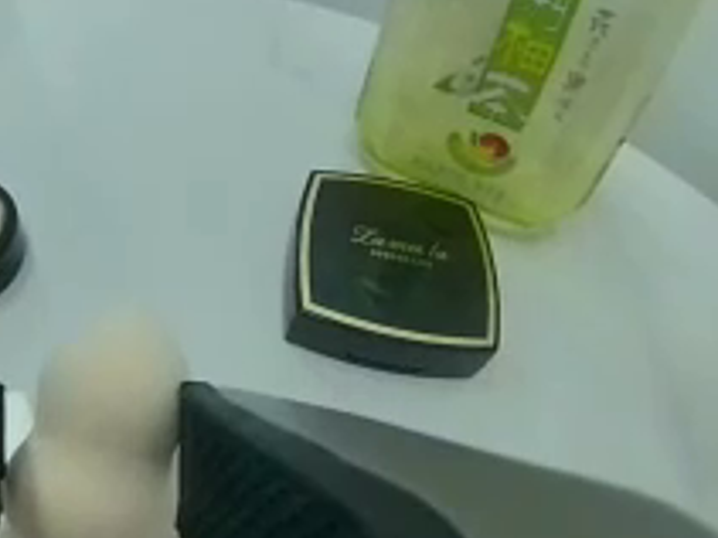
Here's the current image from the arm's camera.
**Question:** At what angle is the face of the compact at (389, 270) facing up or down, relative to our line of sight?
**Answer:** 37° up

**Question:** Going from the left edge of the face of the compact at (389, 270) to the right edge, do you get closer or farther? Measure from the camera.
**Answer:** Farther

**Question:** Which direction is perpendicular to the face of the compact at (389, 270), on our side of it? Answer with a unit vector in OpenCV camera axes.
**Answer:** [0.29, -0.56, -0.77]

